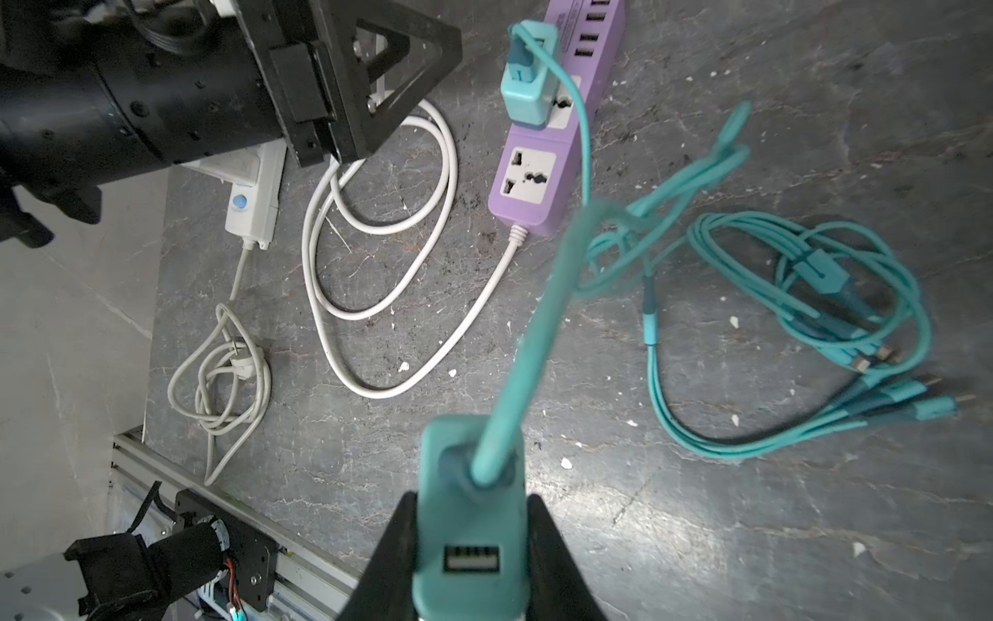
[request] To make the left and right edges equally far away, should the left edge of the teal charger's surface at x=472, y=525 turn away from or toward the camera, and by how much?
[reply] Turn it away from the camera by 2°.
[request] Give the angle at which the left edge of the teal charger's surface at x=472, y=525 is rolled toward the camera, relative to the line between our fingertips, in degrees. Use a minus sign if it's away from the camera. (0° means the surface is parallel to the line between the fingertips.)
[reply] 2
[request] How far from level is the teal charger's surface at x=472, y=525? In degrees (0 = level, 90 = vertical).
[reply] 31°.
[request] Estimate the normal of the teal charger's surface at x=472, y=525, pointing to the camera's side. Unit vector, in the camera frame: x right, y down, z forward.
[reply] [0.09, -0.29, -0.95]
